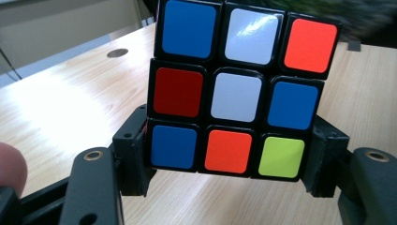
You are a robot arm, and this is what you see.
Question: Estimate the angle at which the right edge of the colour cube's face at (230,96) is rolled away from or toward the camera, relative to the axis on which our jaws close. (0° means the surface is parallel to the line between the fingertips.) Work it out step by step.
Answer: Normal (right, down, forward): (-0.02, 0.24, -0.97)
Line between the fingertips: (1.00, 0.00, 0.00)
Result: Toward the camera by 1°.

